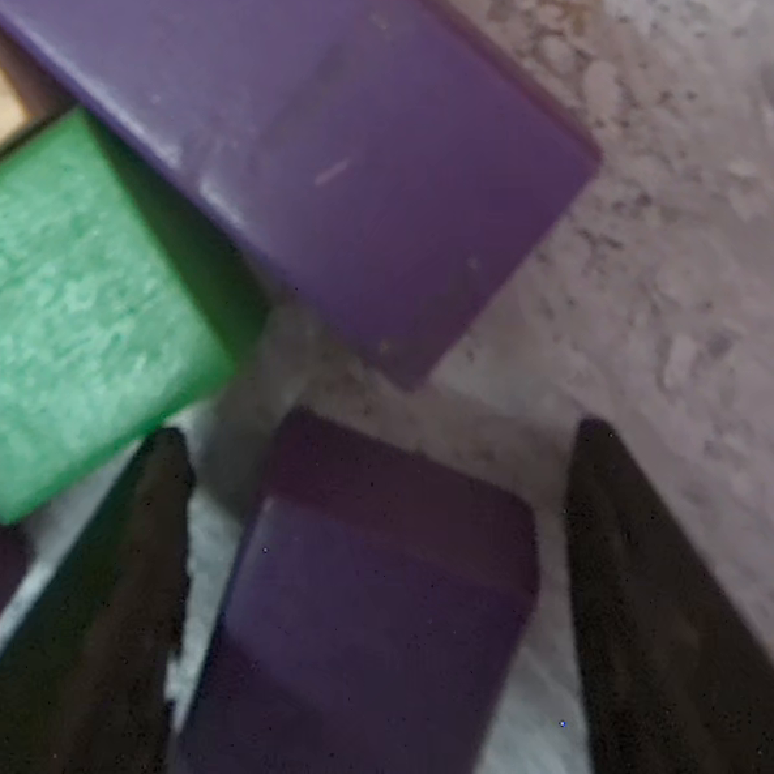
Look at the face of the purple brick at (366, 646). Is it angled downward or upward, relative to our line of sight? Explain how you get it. Normal (right, down, forward): x=0.01, y=0.39, z=-0.92
Result: Down
